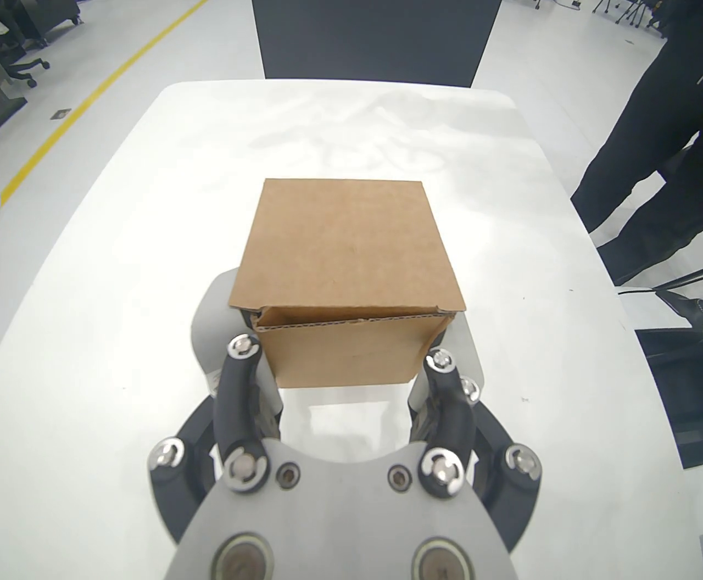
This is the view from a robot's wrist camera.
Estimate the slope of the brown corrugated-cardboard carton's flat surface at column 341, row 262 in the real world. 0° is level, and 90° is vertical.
7 deg

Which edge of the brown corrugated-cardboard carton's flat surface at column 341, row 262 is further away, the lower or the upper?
upper

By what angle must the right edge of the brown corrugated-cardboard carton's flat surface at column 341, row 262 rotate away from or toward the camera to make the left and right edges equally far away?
turn it 2 deg toward the camera

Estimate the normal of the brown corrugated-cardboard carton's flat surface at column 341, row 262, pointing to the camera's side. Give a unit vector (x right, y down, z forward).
(0.05, -0.58, -0.81)

